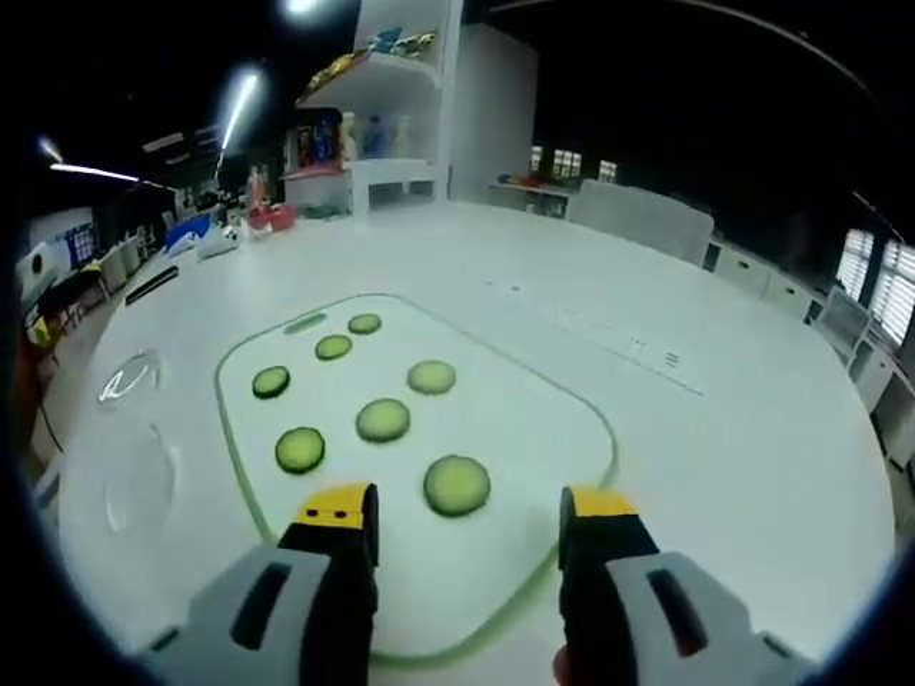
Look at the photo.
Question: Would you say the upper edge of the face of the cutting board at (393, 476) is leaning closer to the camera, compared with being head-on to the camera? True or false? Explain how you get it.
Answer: Normal (right, down, forward): x=0.03, y=-0.83, z=-0.56
Result: false

